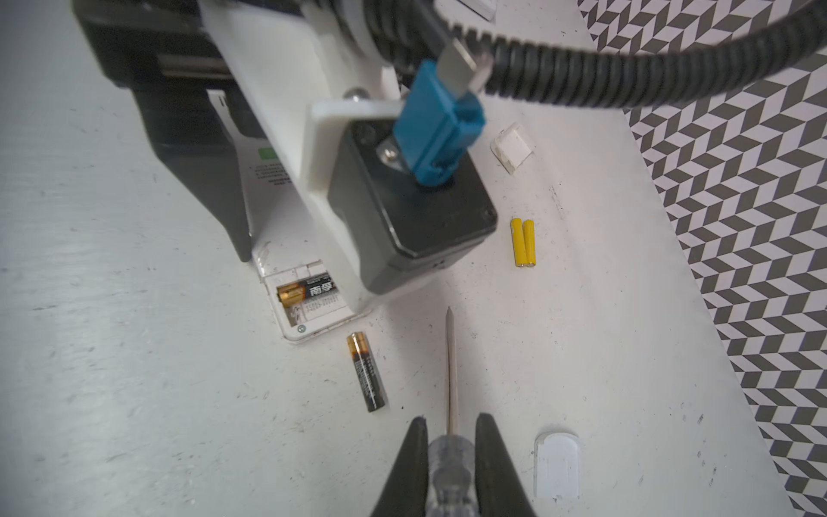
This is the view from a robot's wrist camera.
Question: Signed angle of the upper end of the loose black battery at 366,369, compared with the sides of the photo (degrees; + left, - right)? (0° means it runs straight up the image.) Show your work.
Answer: Ends: upper 355,331; lower 378,409
Result: 16

